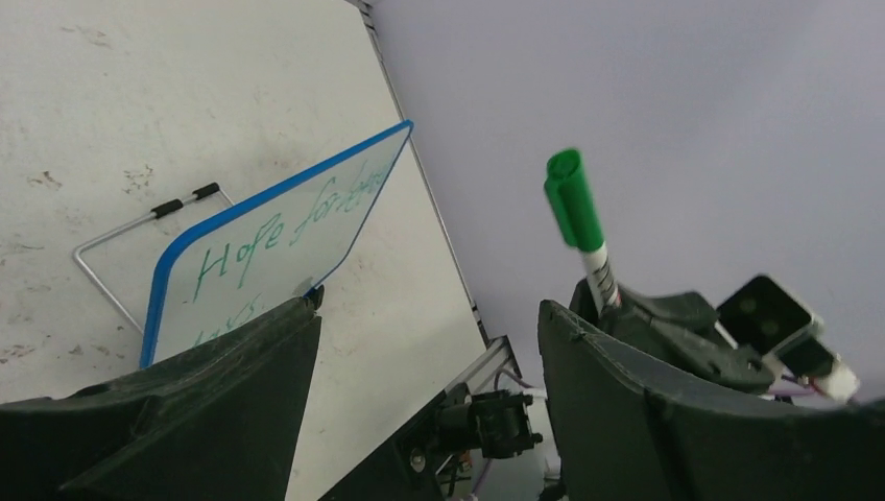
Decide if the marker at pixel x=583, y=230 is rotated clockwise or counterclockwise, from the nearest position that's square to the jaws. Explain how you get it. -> Ends: lower x=613, y=308; upper x=554, y=154
Axis, upper to lower (right, down, forward): x=0.45, y=0.55, z=0.70
Fingers: x=0.01, y=-0.77, z=0.64
Result: counterclockwise
